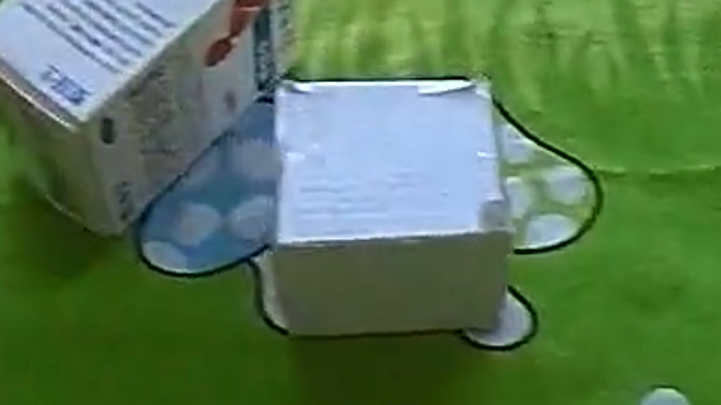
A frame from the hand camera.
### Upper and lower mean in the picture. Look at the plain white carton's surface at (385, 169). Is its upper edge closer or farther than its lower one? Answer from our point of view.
farther

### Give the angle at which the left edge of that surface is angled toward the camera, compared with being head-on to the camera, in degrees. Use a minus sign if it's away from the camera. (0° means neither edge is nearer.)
-2

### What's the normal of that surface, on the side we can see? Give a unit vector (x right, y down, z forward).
(-0.05, -0.61, -0.79)

